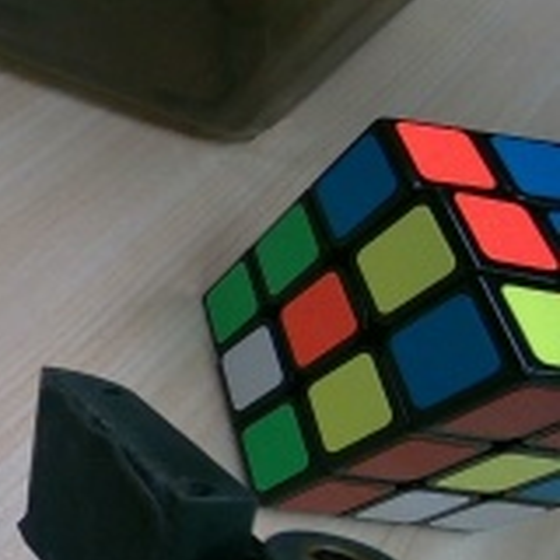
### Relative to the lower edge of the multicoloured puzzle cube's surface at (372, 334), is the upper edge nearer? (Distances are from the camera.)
No.

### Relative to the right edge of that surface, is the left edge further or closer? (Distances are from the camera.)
Further.

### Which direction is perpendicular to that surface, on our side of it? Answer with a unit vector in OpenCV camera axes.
(-0.73, -0.13, -0.67)

